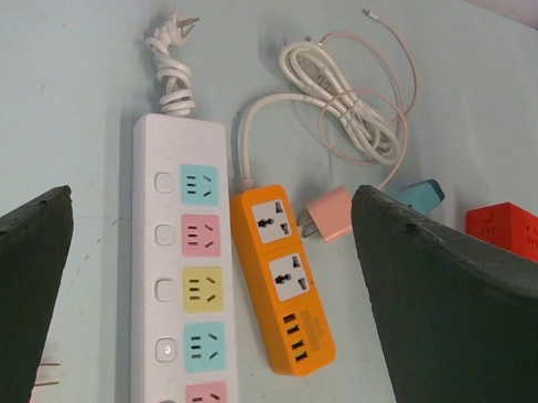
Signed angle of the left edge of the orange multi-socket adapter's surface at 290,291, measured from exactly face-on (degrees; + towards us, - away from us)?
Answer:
35
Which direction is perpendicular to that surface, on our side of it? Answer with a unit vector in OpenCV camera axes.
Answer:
x=0.54, y=-0.21, z=-0.82
